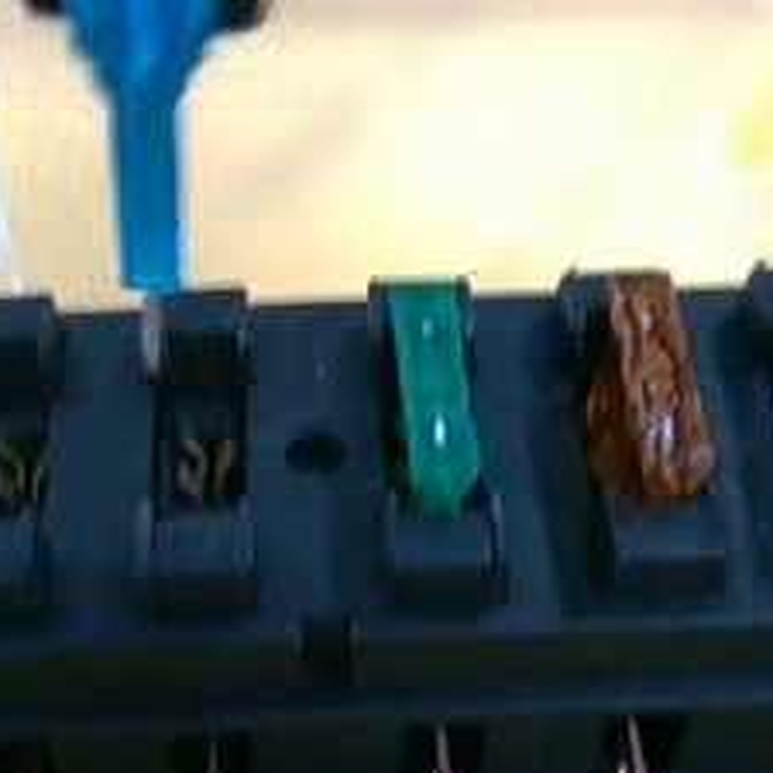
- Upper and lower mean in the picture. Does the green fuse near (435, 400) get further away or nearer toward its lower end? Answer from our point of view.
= nearer
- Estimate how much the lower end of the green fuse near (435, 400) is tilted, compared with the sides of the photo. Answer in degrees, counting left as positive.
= -7
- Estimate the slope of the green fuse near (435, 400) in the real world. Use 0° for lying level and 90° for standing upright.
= 2°
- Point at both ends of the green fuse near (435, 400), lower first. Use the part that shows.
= (448, 513) and (421, 282)
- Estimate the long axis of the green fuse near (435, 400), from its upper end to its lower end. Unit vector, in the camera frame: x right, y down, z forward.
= x=0.07, y=0.69, z=-0.72
